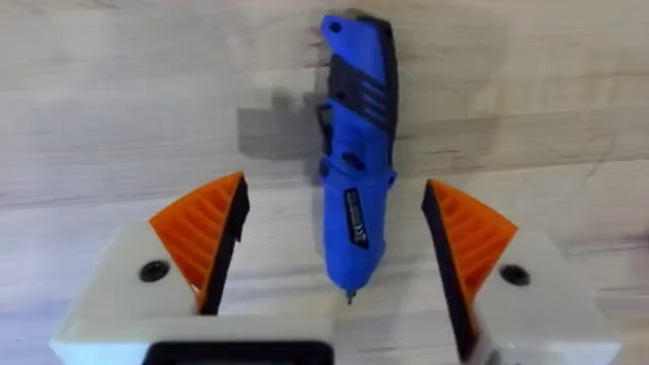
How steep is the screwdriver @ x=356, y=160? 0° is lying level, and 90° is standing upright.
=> 5 deg
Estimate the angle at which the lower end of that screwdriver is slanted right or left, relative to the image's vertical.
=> Left by 4 deg
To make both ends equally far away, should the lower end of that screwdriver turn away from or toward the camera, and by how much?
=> Turn it toward the camera by 17 deg
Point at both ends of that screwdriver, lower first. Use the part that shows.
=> x=347, y=301 and x=365, y=14
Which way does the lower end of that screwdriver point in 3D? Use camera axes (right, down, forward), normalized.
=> x=-0.04, y=0.95, z=0.31
